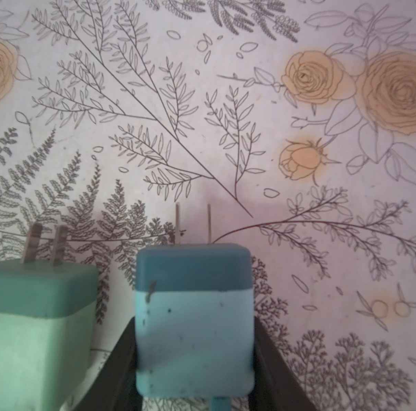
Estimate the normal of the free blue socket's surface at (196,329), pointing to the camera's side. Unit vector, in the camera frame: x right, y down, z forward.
[0.05, -0.08, -1.00]
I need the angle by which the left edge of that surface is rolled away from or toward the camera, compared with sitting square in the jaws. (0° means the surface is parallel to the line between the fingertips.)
away by 1°
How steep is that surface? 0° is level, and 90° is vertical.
5°
